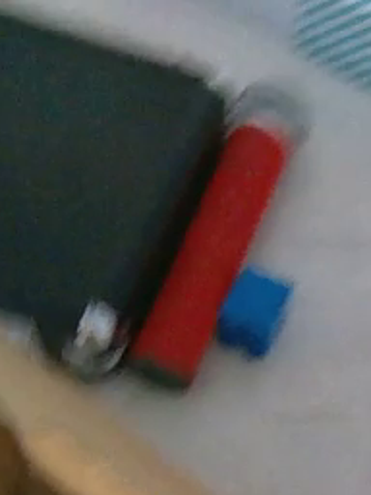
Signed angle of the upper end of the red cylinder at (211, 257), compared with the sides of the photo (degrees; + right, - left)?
24
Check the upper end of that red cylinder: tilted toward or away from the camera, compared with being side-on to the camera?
away from the camera
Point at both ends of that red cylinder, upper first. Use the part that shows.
(269, 126) and (157, 381)
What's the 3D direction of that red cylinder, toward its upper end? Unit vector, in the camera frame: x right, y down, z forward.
x=0.37, y=-0.76, z=0.54
